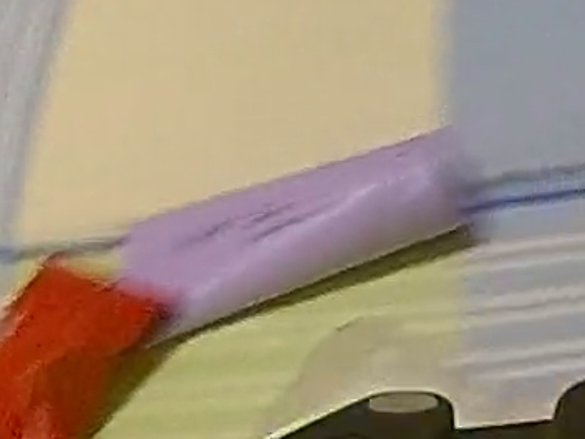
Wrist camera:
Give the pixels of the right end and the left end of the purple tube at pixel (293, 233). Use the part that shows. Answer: (464, 169) and (123, 296)
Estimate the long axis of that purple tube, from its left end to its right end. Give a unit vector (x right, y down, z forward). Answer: [0.91, -0.33, -0.24]
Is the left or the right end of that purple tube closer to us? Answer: Right
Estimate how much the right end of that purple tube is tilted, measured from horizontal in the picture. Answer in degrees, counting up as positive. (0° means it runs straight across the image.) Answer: 20
